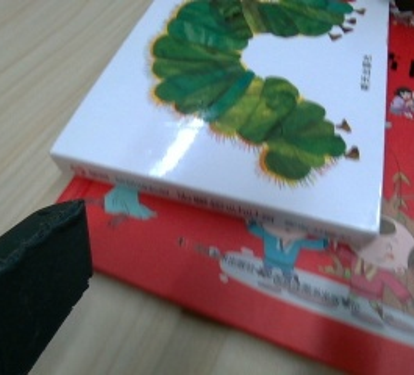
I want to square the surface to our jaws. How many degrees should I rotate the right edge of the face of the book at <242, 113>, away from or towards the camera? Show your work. Normal (right, down, forward): (-0.05, -0.51, -0.86)
Line between the fingertips: (1.00, 0.00, -0.05)
Result: 0 degrees.
